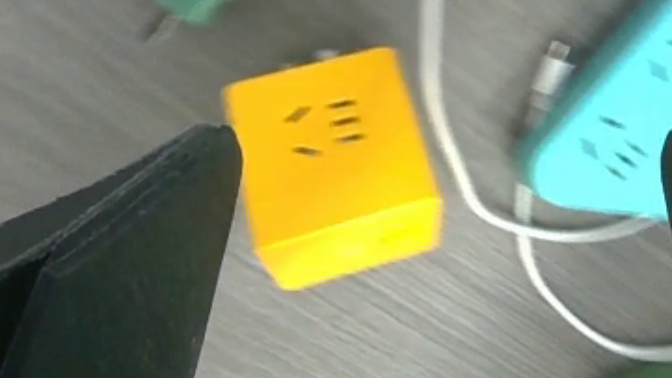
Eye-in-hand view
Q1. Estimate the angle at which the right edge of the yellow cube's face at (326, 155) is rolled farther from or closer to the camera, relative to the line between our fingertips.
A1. Farther from the camera by 6 degrees.

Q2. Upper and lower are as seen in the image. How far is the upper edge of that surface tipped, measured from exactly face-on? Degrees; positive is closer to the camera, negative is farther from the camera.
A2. -23

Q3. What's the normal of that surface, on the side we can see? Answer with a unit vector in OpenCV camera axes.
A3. x=-0.04, y=-0.35, z=-0.94

